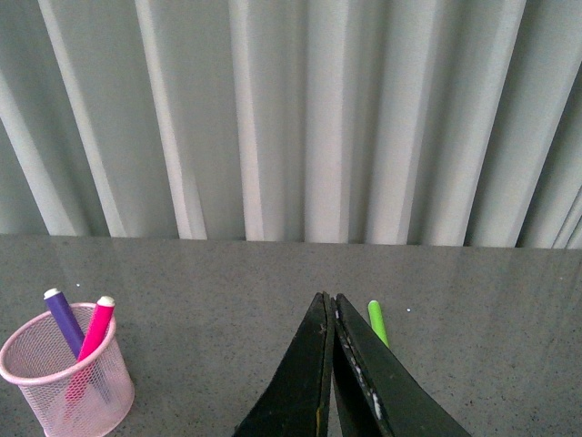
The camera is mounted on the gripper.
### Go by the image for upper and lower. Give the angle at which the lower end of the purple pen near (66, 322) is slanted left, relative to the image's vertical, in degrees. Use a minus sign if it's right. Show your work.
Ends: lower (82, 354); upper (50, 289)
Result: -26

